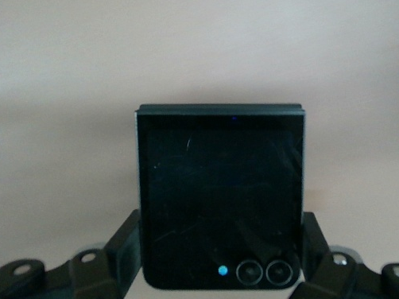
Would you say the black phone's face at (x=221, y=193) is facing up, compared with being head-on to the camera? no
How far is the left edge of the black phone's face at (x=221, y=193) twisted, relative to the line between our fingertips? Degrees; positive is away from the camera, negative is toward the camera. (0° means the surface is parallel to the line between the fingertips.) 3
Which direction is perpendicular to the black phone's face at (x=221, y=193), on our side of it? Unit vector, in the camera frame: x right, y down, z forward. (-0.18, 0.23, -0.96)
